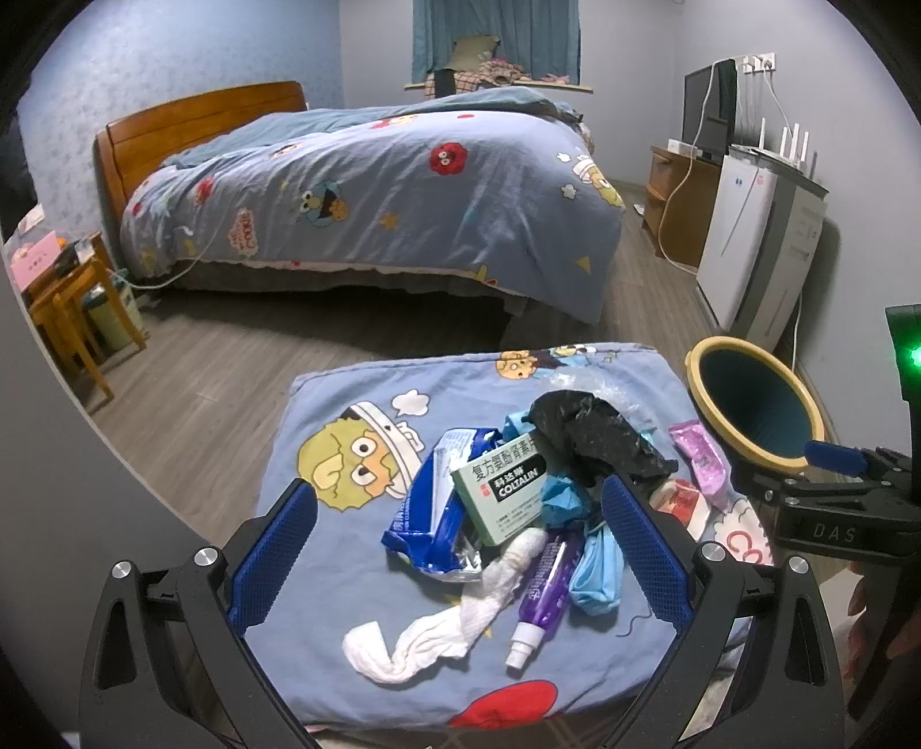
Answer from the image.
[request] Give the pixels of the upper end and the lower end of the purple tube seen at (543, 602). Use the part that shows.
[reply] (570, 530) and (512, 672)
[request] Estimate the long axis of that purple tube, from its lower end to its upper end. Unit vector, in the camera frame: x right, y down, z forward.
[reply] x=0.43, y=-0.67, z=0.61
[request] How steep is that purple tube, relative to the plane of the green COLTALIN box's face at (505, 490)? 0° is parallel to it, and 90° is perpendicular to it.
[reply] 3 degrees
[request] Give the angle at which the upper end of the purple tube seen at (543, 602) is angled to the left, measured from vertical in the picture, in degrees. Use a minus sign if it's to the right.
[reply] -22
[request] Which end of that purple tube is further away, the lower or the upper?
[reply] upper
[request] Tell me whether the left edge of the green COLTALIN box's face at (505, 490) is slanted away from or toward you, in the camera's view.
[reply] toward
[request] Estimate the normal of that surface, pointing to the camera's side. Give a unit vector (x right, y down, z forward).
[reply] x=0.44, y=-0.40, z=-0.81
